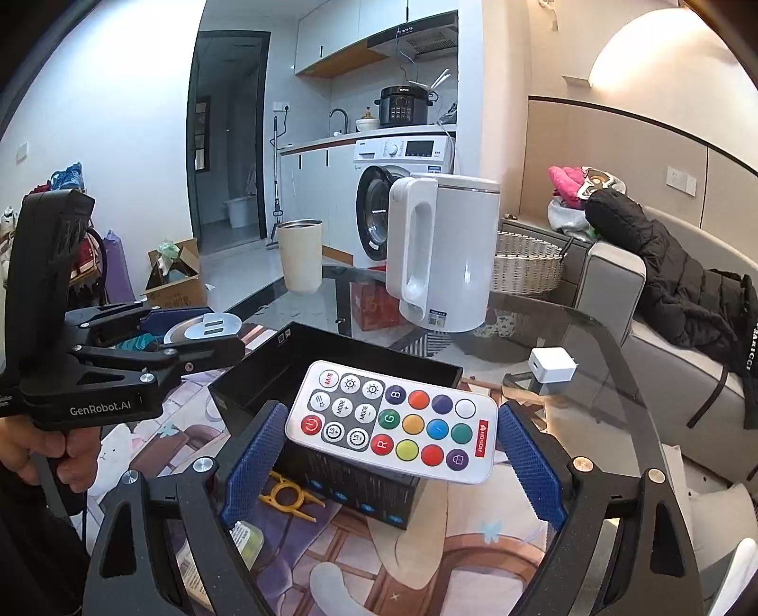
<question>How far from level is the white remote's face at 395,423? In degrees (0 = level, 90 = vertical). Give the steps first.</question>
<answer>Normal (right, down, forward): x=-0.05, y=-0.65, z=-0.76
Up: x=0.02, y=-0.89, z=-0.45
Result: 23 deg</answer>
